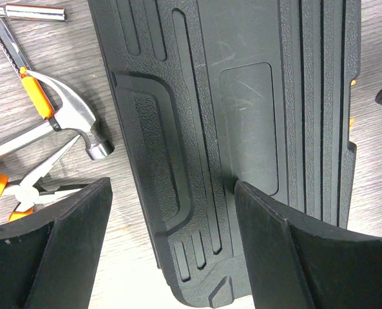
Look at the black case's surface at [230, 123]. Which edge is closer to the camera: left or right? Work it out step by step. Normal (right, down, forward): x=0.22, y=0.29, z=-0.93
Result: Left
